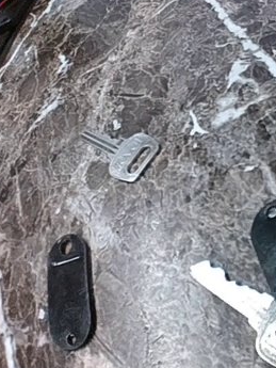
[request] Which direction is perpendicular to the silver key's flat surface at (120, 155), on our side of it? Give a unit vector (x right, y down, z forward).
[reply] [-0.49, -0.52, -0.70]
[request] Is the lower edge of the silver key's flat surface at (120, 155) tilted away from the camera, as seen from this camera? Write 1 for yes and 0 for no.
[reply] 0
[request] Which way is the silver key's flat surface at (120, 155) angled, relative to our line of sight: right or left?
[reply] left
